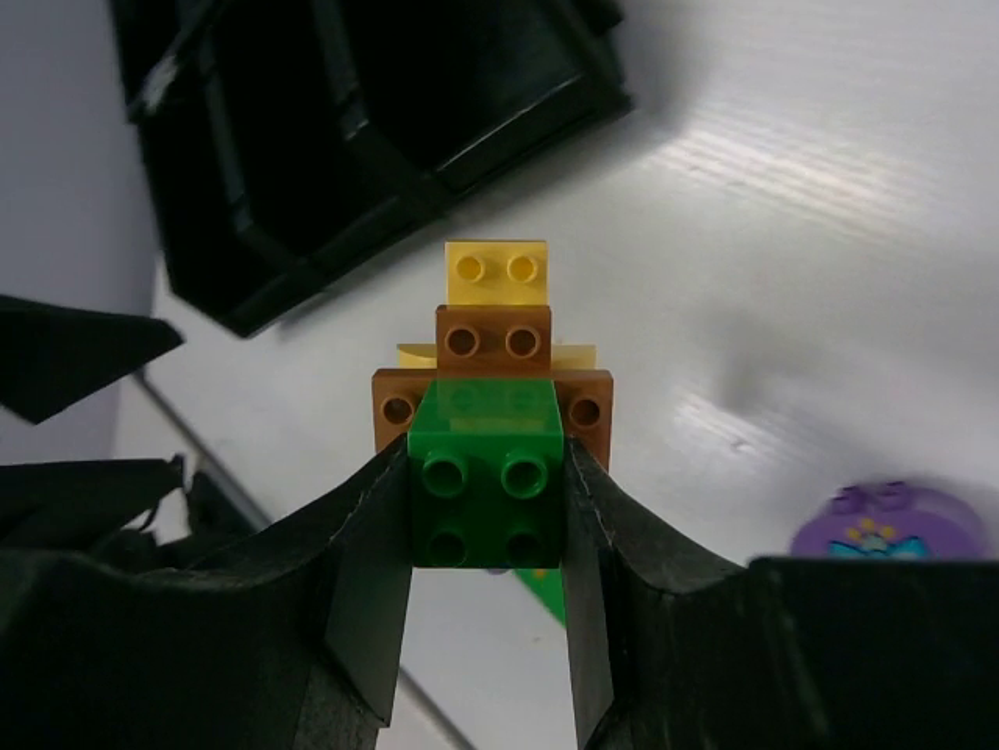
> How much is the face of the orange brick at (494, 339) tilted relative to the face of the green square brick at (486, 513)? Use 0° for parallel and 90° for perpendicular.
3 degrees
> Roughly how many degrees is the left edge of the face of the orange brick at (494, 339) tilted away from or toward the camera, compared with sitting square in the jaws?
0 degrees
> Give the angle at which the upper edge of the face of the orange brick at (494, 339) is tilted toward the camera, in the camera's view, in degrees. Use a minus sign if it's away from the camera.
4
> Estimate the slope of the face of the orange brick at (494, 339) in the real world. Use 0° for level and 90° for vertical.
38 degrees
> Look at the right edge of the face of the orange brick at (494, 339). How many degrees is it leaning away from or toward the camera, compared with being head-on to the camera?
2 degrees toward
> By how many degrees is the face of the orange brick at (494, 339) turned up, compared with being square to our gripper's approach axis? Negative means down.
43
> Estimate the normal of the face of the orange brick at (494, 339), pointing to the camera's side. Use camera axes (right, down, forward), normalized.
[-0.03, 0.13, -0.99]
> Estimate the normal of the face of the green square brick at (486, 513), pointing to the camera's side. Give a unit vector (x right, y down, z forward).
[-0.01, 0.18, -0.98]
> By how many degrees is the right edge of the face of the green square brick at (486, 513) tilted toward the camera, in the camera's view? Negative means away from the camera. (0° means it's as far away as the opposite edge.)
2
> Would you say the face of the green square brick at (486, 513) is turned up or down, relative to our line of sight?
down
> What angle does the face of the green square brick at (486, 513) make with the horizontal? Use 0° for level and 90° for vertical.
39 degrees
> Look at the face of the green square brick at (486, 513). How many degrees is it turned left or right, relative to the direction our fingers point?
2 degrees right
